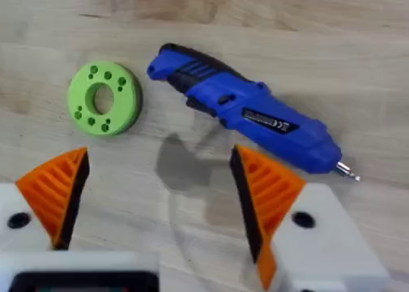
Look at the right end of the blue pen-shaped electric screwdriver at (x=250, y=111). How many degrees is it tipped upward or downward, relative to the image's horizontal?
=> downward by 33°
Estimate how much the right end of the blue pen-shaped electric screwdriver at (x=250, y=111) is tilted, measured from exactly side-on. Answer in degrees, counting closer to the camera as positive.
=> 2
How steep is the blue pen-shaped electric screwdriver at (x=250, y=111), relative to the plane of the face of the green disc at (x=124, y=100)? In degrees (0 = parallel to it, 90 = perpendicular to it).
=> 1°
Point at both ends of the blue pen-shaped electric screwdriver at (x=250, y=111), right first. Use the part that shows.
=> (x=358, y=180) and (x=157, y=51)
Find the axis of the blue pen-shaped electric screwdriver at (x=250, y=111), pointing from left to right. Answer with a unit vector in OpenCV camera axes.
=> x=0.81, y=0.58, z=-0.09
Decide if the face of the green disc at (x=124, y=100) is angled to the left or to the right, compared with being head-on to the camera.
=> to the left
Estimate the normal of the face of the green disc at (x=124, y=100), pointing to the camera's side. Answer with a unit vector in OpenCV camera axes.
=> x=-0.12, y=0.07, z=-0.99
